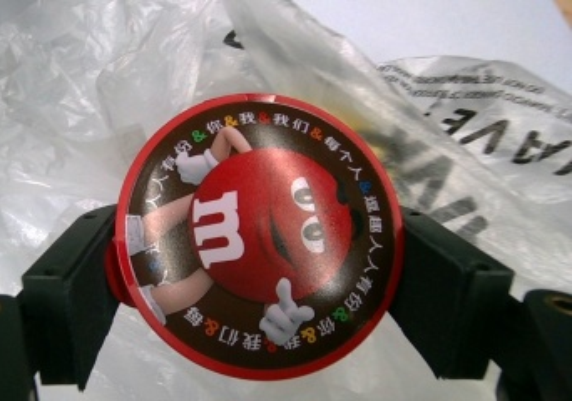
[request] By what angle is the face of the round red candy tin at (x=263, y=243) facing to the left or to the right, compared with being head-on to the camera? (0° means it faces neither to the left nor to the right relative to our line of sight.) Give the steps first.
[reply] Normal (right, down, forward): (0.21, -0.15, -0.97)
Result: 9° right
